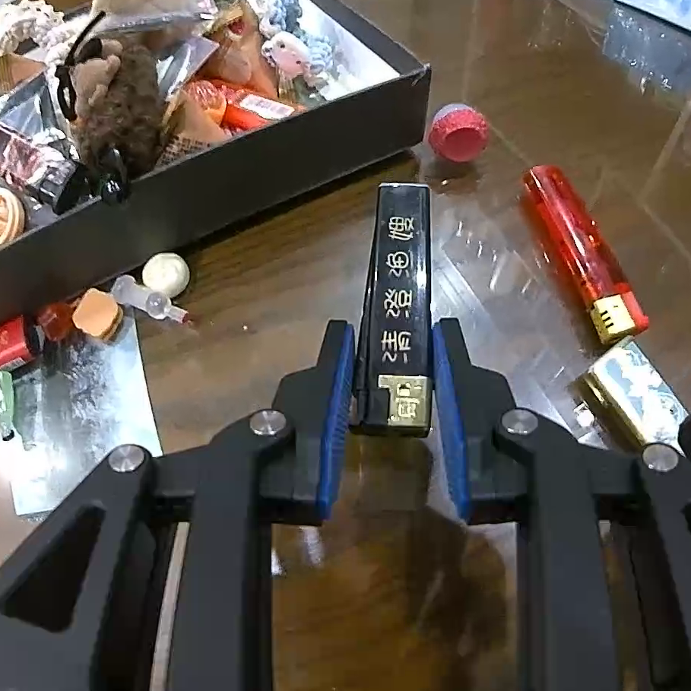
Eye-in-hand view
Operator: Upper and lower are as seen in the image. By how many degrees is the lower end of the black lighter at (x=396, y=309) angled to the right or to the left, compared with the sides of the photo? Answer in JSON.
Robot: {"direction": "left", "degrees": 4}
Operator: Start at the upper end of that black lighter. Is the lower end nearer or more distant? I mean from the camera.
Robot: Nearer
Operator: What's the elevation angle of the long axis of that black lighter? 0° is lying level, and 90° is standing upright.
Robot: 2 deg
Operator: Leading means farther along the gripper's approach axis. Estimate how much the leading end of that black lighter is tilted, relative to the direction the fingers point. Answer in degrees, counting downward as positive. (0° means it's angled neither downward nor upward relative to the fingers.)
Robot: -37
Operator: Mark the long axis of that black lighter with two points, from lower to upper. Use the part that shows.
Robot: (x=386, y=434) and (x=405, y=183)
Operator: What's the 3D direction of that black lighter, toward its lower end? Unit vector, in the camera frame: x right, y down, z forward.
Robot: (-0.12, 0.93, -0.35)
